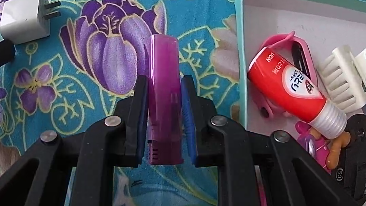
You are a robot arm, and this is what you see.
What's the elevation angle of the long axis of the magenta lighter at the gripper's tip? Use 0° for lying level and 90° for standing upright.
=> 1°
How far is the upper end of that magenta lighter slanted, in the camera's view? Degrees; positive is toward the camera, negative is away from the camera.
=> -16
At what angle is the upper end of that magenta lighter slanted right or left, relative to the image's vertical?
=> left by 1°
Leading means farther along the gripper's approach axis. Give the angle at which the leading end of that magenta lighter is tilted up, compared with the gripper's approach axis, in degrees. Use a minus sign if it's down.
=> 41
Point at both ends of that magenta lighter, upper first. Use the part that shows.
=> x=163, y=33 and x=166, y=164
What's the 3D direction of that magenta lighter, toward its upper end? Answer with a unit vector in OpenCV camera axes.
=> [-0.06, -0.97, 0.24]
